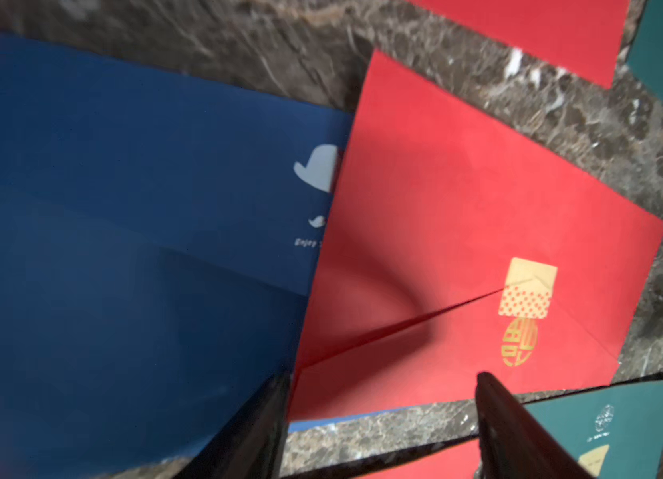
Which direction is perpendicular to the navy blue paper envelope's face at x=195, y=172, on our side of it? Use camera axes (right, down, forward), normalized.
x=0.20, y=0.22, z=-0.96

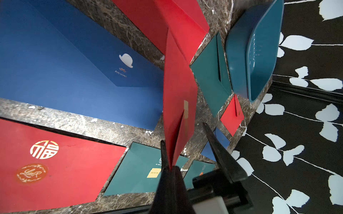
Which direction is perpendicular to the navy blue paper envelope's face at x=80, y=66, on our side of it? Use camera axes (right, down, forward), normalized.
x=0.61, y=0.37, z=-0.70

